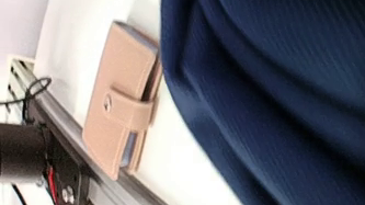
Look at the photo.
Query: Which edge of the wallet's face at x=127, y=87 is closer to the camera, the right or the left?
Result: Right.
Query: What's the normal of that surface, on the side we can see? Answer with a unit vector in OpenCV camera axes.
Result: [-0.73, -0.06, -0.68]
